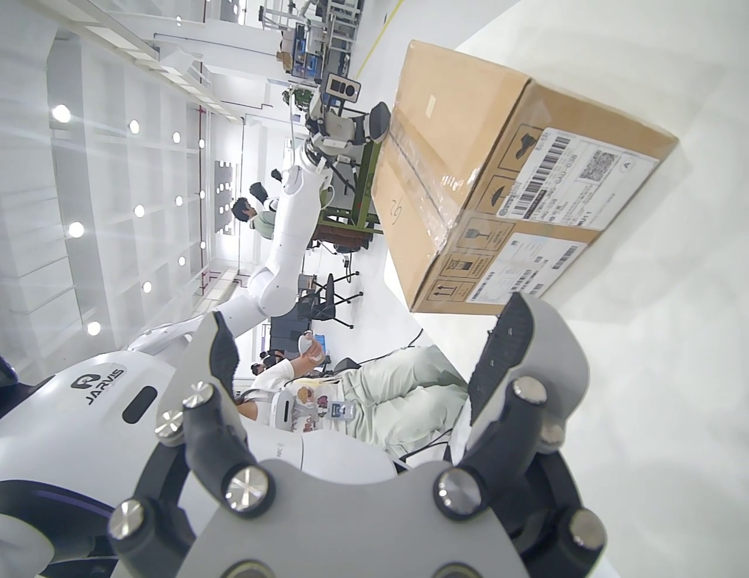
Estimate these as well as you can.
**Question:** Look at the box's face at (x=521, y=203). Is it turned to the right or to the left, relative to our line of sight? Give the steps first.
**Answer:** Normal (right, down, forward): x=0.12, y=0.71, z=-0.70
Result: Right

